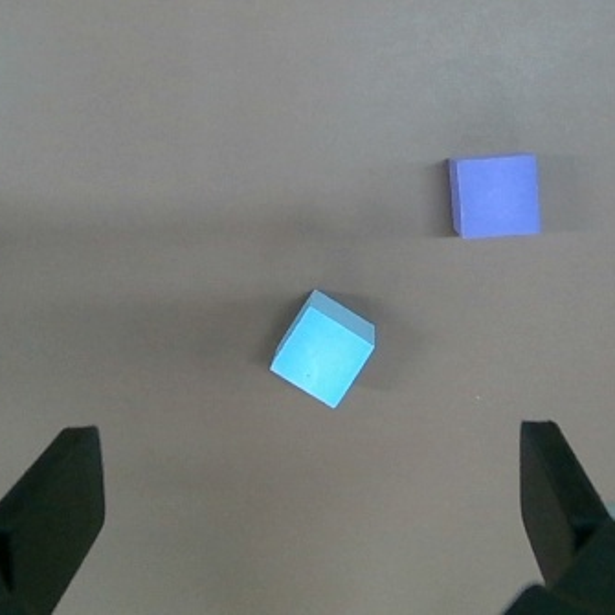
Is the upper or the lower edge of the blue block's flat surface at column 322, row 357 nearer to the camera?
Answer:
the upper edge
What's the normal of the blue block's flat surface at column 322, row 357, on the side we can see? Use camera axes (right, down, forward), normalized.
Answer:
x=-0.10, y=0.24, z=-0.96
